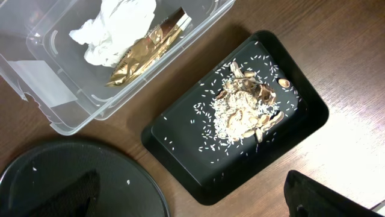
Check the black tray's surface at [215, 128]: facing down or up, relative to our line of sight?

Down

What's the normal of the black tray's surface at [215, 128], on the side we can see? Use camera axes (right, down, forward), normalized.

[-0.05, 0.21, -0.98]

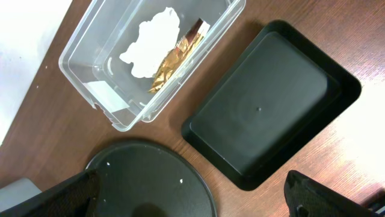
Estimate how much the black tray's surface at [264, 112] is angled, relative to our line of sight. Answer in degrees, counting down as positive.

10

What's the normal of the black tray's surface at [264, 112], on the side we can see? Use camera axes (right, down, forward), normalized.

[-0.25, 0.16, -0.95]

